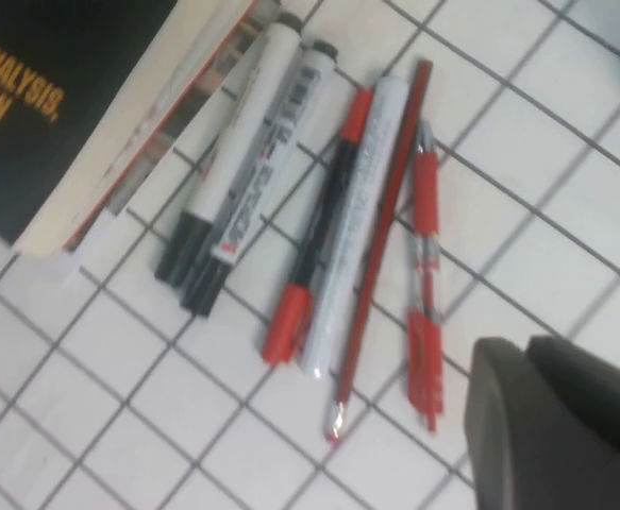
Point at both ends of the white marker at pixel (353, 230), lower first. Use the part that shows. (312, 376) and (396, 78)
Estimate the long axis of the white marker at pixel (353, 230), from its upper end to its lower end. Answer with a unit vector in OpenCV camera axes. x=-0.27, y=0.96, z=0.00
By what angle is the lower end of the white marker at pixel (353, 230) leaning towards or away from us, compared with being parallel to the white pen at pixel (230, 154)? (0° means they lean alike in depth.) Away by 1°.
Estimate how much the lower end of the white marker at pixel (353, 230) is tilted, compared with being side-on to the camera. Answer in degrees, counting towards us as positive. 3
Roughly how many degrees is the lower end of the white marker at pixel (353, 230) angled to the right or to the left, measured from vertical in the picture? Left by 16°.
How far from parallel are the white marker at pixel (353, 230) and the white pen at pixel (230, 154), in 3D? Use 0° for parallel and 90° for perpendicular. 11°.
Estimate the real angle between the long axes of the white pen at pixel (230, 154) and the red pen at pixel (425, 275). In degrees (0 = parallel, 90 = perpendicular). 26°.
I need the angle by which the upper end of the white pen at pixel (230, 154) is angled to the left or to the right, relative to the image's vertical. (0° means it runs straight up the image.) Right by 26°.
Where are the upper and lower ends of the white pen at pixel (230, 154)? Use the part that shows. (297, 17) and (166, 282)
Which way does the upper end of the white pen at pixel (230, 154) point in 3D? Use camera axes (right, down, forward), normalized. x=0.45, y=-0.89, z=0.00
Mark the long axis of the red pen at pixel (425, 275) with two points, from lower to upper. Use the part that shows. (425, 431) and (427, 120)
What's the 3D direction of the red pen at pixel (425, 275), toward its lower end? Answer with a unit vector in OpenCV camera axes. x=-0.01, y=1.00, z=-0.04
